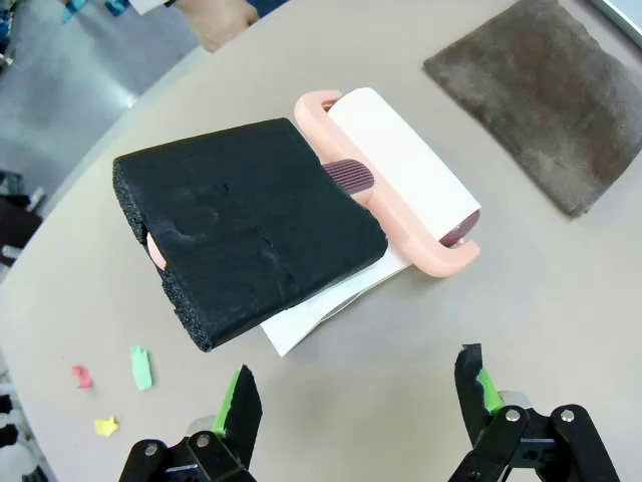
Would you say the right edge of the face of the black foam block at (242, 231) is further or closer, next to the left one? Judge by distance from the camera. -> Further
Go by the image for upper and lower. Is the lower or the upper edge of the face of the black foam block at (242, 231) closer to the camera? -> The lower edge
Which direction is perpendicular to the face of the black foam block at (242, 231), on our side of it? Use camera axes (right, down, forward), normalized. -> x=0.36, y=-0.49, z=-0.79
